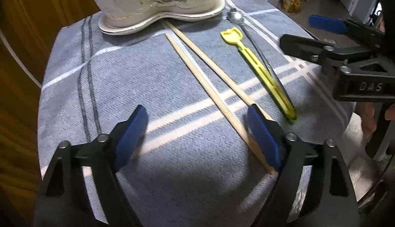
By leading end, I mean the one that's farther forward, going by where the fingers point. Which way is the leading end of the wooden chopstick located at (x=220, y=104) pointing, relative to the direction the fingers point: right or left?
left

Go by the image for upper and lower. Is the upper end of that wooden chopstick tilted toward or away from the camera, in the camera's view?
away from the camera

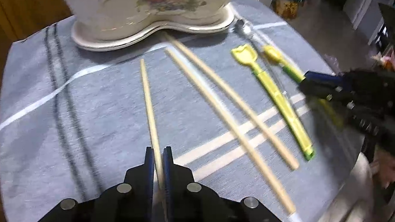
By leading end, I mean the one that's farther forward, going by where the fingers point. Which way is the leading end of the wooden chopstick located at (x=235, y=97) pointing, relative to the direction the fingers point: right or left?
left

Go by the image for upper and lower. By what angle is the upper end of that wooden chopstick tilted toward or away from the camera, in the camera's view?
13° away from the camera

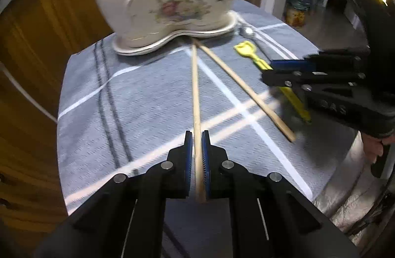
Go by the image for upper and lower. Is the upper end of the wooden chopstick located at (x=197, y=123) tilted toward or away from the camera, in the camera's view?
away from the camera

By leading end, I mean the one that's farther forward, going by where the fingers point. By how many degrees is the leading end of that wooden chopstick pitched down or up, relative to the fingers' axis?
41° up

